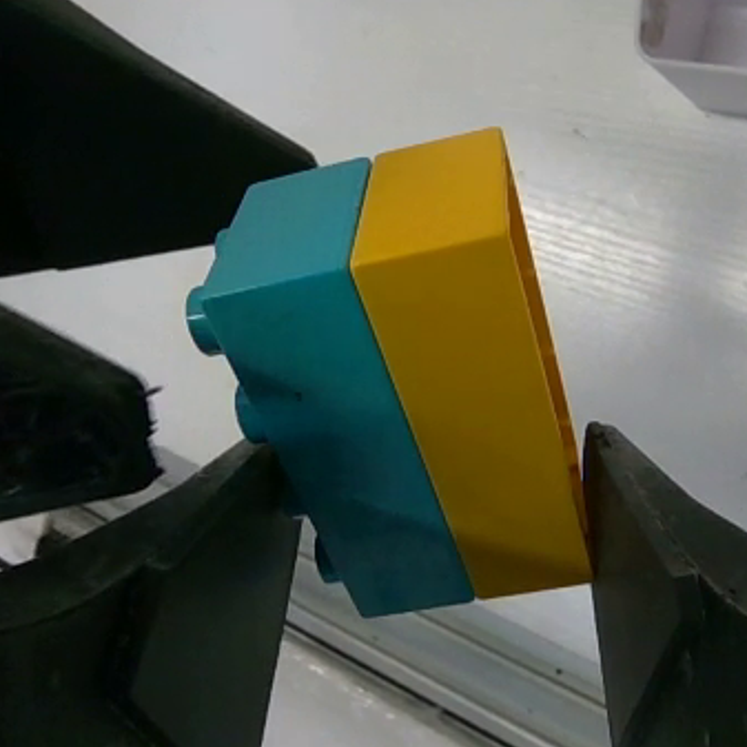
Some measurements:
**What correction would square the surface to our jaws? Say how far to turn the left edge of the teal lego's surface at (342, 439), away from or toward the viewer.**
Turn it 2 degrees toward the viewer

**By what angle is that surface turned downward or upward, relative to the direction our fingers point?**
16 degrees up

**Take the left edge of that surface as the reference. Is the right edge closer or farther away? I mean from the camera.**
Closer

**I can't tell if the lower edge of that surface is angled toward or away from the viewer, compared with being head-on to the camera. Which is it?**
Away

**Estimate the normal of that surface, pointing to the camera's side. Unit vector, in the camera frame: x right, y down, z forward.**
(-0.13, 0.59, -0.79)

